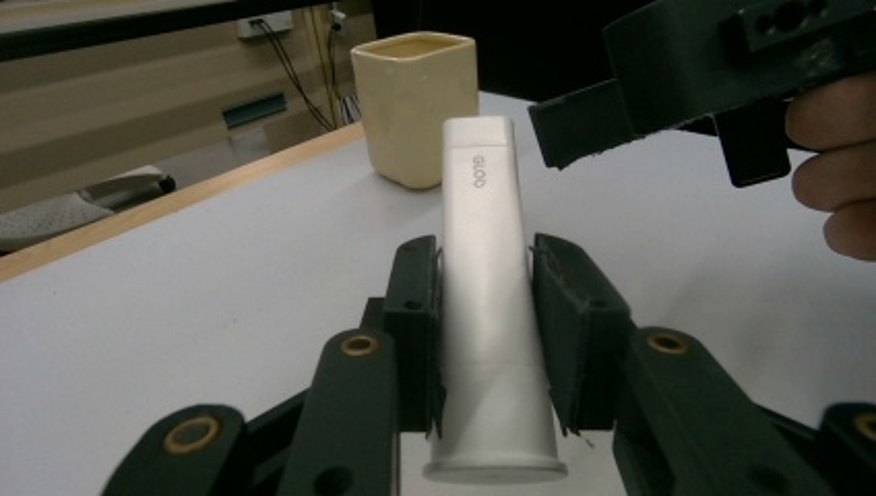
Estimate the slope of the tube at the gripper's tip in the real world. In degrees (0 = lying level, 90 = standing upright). 25 degrees
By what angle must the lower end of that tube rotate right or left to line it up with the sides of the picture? Turn it 3 degrees left
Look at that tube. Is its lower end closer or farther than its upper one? Closer
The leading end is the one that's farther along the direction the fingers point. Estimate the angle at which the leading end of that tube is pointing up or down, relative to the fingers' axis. 42 degrees up
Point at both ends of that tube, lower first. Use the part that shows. (x=497, y=482) and (x=478, y=116)
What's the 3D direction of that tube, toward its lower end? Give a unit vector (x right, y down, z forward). x=-0.01, y=0.86, z=-0.51
